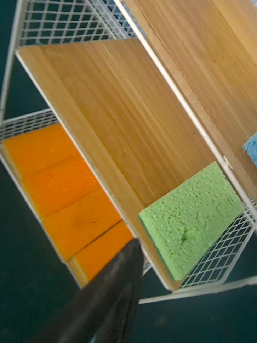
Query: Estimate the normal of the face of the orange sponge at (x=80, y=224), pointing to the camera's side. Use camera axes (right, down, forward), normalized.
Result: (0.29, -0.34, -0.89)
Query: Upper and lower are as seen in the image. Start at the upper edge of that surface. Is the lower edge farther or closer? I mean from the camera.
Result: Closer
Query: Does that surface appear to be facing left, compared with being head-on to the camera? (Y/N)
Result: N
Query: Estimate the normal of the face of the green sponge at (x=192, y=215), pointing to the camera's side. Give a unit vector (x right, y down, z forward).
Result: (0.28, -0.36, -0.89)
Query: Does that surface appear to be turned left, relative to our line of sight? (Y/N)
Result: N
